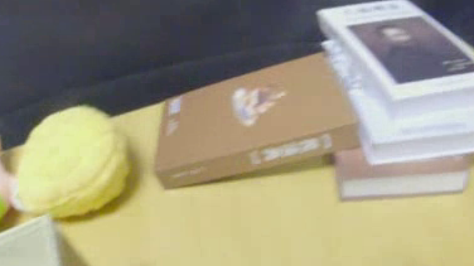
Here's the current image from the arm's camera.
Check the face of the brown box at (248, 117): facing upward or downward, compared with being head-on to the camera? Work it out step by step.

Normal (right, down, forward): (-0.32, -0.73, -0.60)
Result: Up

